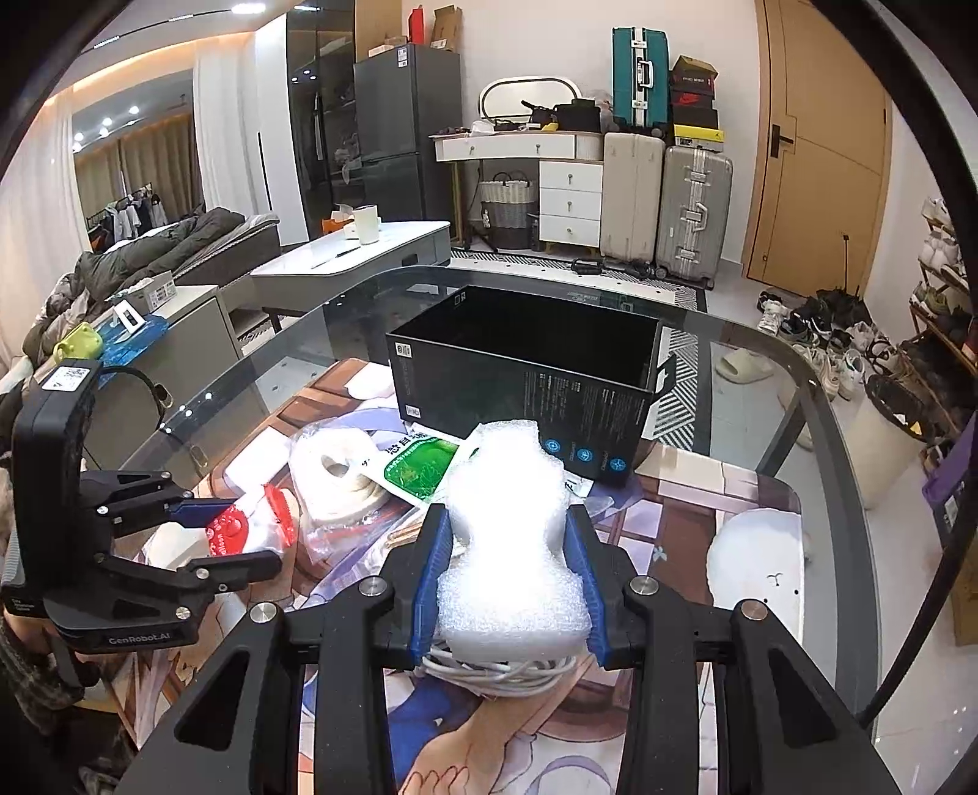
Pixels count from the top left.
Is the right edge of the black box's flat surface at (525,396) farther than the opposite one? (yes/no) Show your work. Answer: Normal (right, down, forward): x=-0.43, y=0.51, z=-0.74
Result: no
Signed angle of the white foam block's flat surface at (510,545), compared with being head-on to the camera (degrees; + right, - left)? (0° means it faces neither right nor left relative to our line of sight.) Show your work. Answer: Normal (right, down, forward): x=-0.13, y=-0.87, z=-0.47
Result: -7
